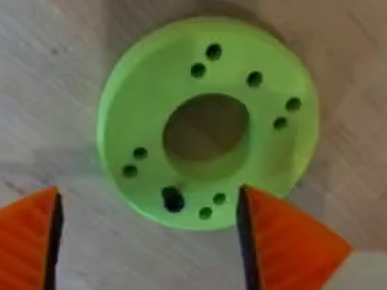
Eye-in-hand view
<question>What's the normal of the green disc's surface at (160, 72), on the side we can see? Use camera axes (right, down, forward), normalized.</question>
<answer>x=0.17, y=0.45, z=-0.88</answer>
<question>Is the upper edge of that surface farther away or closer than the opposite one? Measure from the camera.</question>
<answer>closer</answer>
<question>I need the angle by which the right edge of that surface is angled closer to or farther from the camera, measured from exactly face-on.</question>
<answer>farther by 7°</answer>
